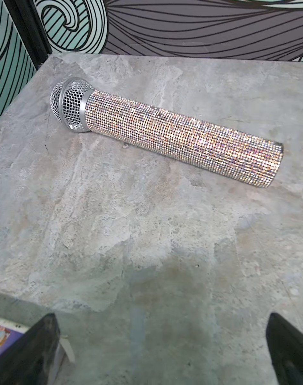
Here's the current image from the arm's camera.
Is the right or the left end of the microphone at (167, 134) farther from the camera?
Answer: Left
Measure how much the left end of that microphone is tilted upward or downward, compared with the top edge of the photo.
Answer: Up by 18°
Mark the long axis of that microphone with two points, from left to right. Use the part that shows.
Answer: (50, 96) and (277, 169)
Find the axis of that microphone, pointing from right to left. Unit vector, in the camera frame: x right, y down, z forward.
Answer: [-0.91, -0.33, 0.25]
